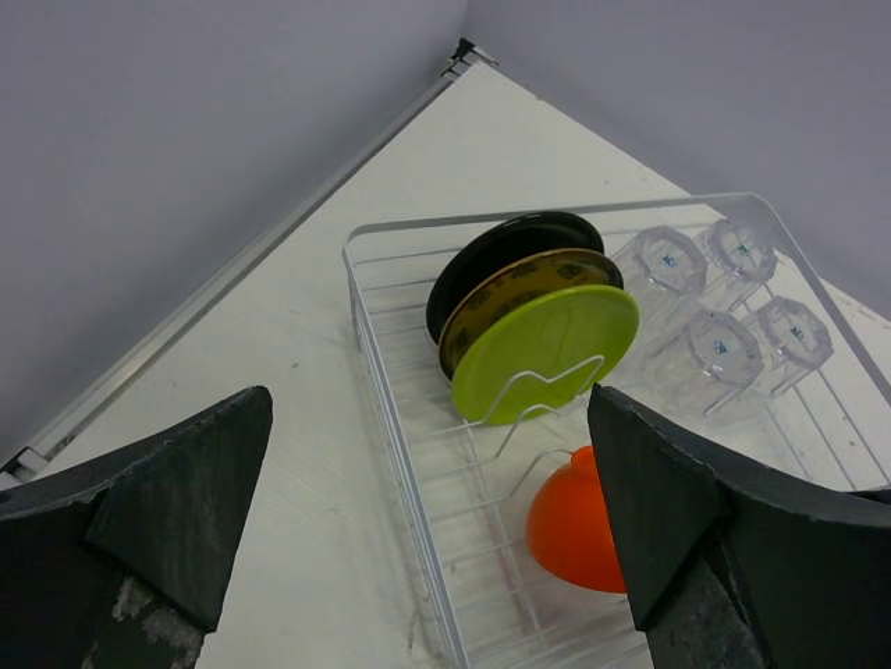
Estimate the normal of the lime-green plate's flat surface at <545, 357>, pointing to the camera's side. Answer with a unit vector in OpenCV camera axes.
(0.38, 0.68, -0.63)
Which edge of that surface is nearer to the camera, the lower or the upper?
Upper
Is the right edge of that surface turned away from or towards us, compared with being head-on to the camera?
Away
